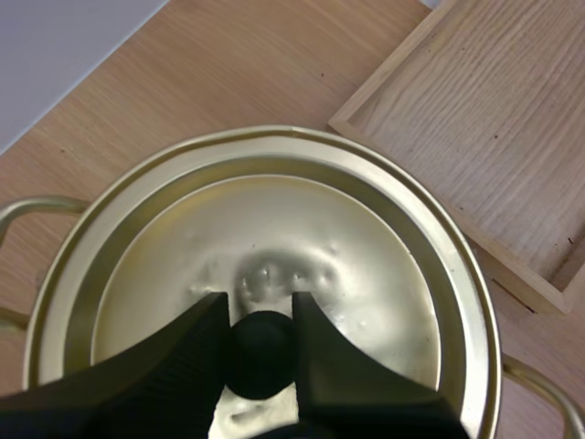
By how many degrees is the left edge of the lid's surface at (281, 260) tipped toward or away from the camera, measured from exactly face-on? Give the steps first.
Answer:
Normal (right, down, forward): x=-0.02, y=-0.13, z=-0.99
Result: 3° away
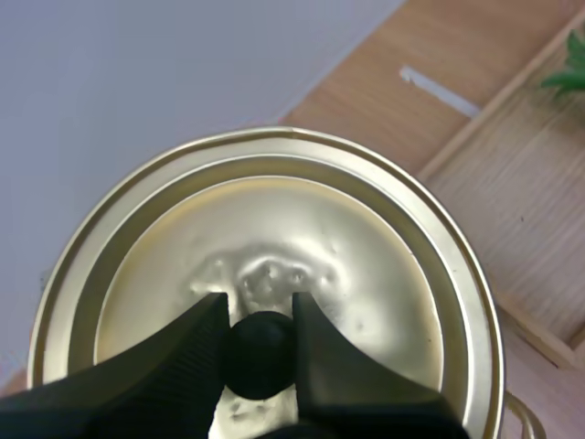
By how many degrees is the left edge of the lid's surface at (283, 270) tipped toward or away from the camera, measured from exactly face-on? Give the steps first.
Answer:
Normal (right, down, forward): x=-0.09, y=-0.22, z=-0.97
Result: 7° away
